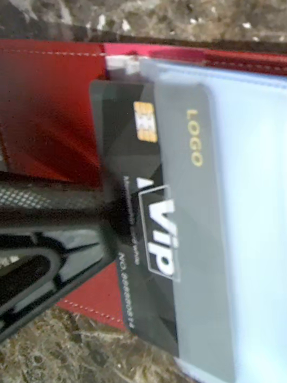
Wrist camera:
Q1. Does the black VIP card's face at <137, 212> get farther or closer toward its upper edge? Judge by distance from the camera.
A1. closer

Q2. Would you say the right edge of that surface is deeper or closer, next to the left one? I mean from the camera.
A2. closer

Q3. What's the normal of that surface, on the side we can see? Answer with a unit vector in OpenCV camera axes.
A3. (-0.80, 0.32, -0.51)

